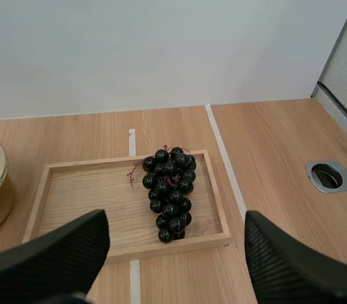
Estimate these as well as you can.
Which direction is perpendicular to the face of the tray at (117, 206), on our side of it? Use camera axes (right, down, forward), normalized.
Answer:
[-0.02, -0.67, -0.75]
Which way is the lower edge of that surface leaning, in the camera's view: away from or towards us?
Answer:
towards
